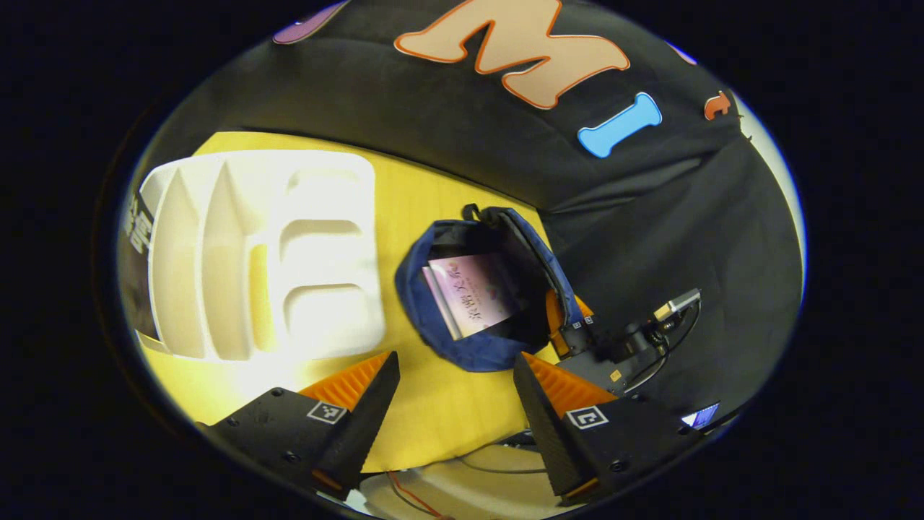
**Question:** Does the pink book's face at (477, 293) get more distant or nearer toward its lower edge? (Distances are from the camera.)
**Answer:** Nearer.

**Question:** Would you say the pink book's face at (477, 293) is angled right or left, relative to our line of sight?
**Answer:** Right.

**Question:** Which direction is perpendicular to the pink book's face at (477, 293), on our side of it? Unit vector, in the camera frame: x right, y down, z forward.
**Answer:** x=0.50, y=-0.43, z=-0.76

